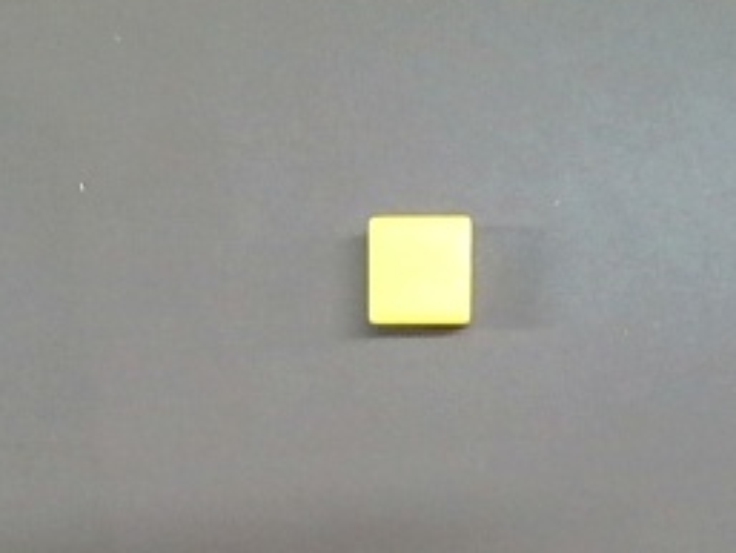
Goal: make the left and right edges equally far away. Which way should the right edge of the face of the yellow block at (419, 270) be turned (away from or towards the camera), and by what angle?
turn it 5 degrees away from the camera
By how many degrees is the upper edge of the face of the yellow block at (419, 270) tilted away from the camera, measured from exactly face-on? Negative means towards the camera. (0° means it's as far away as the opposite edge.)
5
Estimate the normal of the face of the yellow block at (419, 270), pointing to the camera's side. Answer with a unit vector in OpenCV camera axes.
x=-0.12, y=-0.08, z=-0.99
